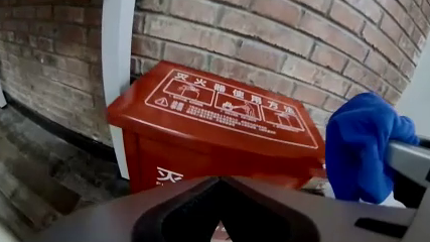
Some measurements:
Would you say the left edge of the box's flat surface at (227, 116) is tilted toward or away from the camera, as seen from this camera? Toward the camera.
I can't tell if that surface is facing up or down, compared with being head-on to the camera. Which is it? Up.
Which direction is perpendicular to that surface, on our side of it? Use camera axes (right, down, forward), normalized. x=0.25, y=-0.70, z=-0.67
